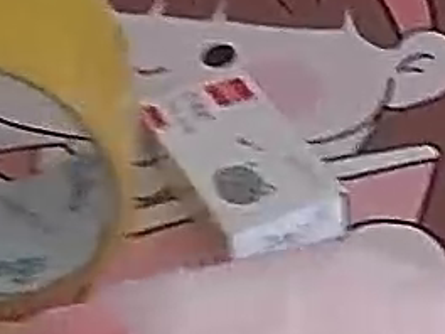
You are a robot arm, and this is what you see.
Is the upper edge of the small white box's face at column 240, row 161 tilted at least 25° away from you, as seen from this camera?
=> yes
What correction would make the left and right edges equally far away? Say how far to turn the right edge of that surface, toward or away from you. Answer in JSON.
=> {"turn": "away", "degrees": 6}
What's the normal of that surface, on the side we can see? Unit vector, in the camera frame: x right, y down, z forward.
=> [-0.08, -0.73, -0.68]
